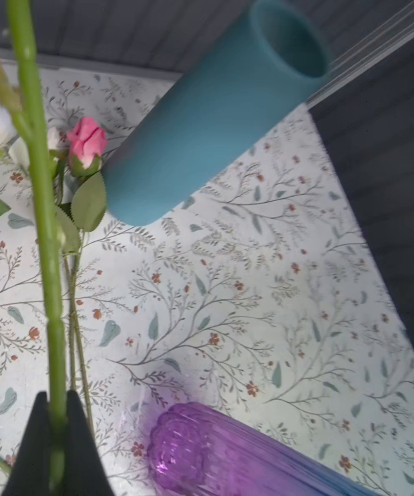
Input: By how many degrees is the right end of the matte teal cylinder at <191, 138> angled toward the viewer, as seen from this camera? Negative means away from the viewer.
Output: 35
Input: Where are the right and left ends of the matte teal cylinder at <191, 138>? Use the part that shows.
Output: <311, 25> and <112, 213>
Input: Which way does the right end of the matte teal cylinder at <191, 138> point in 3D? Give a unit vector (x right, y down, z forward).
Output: (0.70, -0.34, -0.63)
